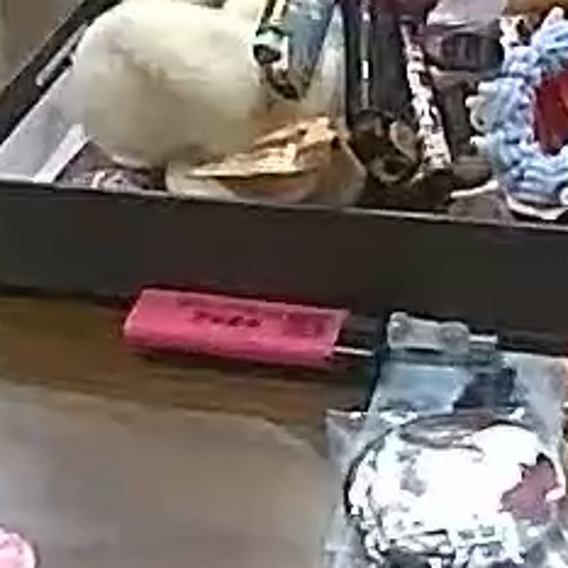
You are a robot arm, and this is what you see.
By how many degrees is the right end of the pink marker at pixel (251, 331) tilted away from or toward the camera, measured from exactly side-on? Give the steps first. Ends: right (379, 347); left (124, 315)
Axis, left to right (right, down, forward): (0.95, 0.11, -0.29)
Result: 18 degrees toward
